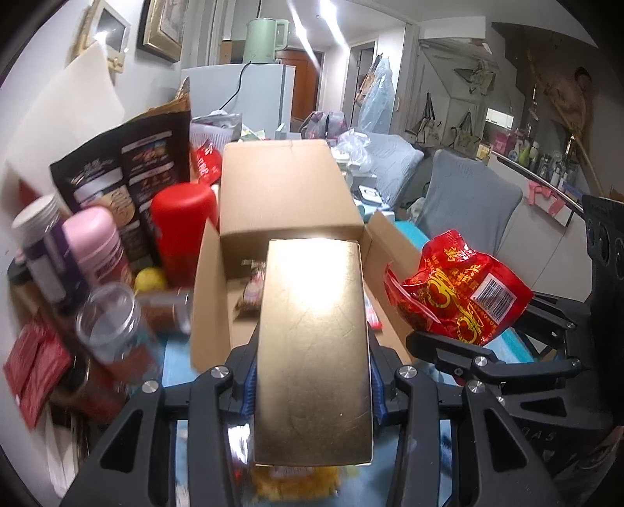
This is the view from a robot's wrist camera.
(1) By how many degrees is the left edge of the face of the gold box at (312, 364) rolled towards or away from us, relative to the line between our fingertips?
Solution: Towards by 1°
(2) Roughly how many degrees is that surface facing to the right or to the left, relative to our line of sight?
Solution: Right by 2°
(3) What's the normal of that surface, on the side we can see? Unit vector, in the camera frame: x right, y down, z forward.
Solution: x=0.03, y=-0.55, z=-0.84
